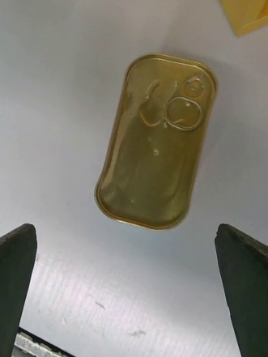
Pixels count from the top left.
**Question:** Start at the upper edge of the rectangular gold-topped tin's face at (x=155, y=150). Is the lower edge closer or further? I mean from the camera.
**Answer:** Closer.

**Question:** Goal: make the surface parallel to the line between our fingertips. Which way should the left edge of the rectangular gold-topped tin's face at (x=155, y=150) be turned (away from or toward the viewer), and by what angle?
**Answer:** Turn it 7 degrees toward the viewer.

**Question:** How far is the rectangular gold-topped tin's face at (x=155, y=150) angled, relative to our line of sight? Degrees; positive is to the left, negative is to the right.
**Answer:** 2

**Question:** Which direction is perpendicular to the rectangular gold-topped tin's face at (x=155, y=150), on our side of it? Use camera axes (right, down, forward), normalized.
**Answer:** (-0.10, -0.14, -0.99)

